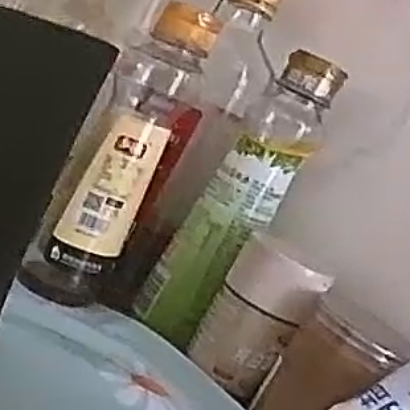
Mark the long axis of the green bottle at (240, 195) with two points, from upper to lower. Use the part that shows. (329, 62) and (154, 334)
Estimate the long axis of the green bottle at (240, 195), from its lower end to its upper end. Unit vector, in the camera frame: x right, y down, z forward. (0.50, -0.86, -0.03)
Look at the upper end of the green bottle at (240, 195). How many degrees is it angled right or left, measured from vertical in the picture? 33 deg right.
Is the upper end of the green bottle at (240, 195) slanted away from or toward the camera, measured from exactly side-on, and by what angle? 0 deg.
